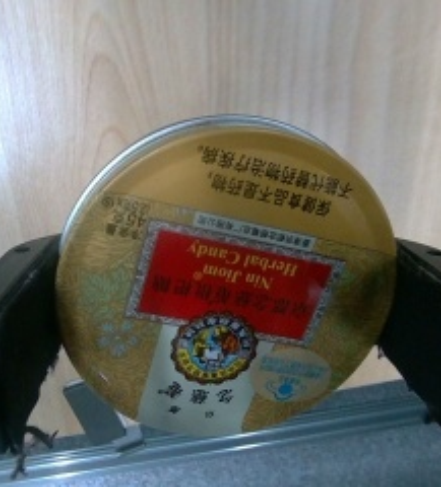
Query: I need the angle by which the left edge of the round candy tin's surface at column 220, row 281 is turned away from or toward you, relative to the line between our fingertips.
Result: Toward by 2 deg.
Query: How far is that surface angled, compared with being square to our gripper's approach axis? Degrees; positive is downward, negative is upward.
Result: 1
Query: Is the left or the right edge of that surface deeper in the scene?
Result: Right.
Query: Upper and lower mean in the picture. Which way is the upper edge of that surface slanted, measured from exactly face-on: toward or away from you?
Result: Toward.
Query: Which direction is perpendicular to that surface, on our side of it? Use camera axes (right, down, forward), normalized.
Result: (0.13, 0.33, -0.94)
